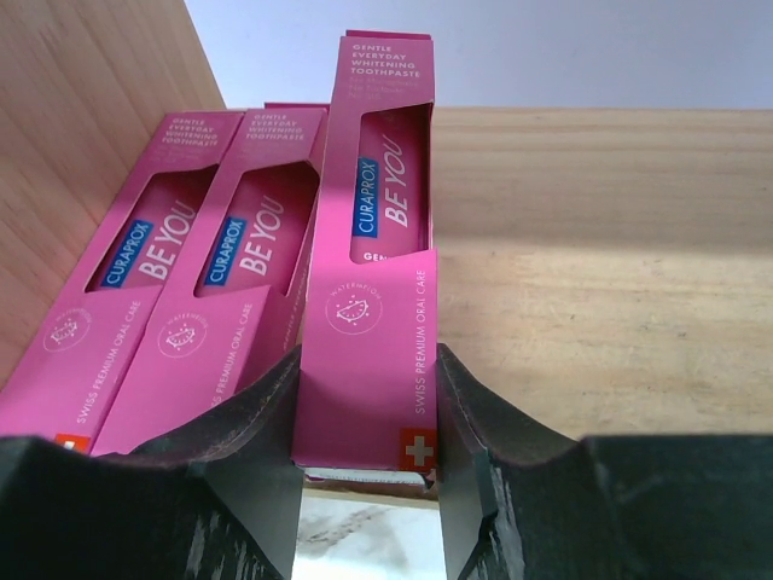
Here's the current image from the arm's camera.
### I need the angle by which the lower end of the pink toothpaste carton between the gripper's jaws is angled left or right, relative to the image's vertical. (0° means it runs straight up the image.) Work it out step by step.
Ends: lower 362,480; upper 381,31
Result: 3 deg left

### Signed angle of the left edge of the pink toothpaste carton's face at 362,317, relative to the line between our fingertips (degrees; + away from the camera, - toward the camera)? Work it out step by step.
Normal (right, down, forward): (0.01, -0.46, -0.89)
Line between the fingertips: (1.00, -0.01, -0.01)
Result: -1

